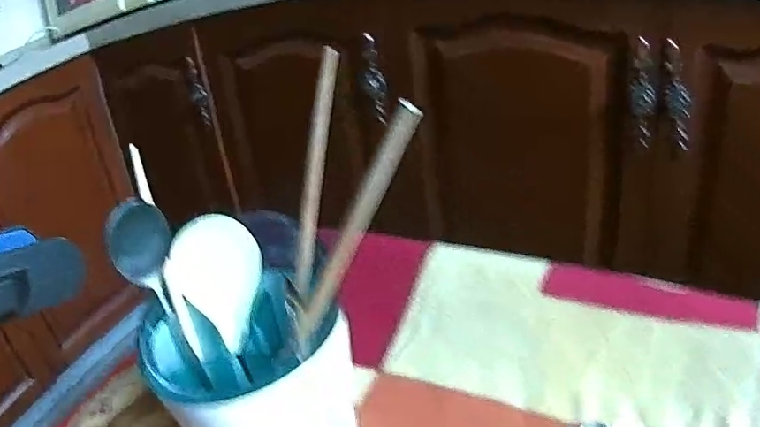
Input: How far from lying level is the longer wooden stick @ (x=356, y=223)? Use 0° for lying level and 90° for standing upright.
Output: 57 degrees
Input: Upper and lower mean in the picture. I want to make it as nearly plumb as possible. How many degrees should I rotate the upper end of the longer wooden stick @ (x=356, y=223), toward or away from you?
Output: Turn it 3 degrees away from me
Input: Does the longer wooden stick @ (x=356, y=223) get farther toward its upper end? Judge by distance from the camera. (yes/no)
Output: No
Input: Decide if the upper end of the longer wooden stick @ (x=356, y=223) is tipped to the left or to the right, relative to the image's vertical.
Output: To the right
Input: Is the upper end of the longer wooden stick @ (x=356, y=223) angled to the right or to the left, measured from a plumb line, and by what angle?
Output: 33 degrees to the right
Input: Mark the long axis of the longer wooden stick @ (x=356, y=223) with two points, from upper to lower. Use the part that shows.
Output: (x=415, y=104) and (x=301, y=345)
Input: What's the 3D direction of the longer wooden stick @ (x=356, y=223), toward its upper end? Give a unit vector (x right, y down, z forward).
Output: [0.41, -0.83, -0.38]
